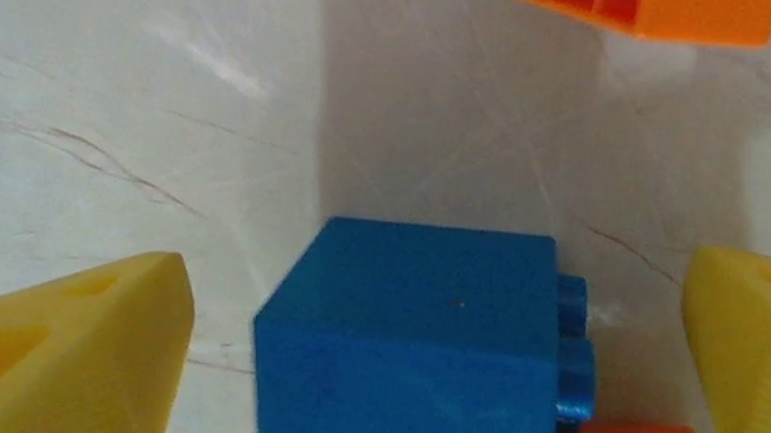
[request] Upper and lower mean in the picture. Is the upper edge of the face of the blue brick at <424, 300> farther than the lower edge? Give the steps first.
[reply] Normal (right, down, forward): x=0.00, y=-0.90, z=-0.43
Result: Yep.
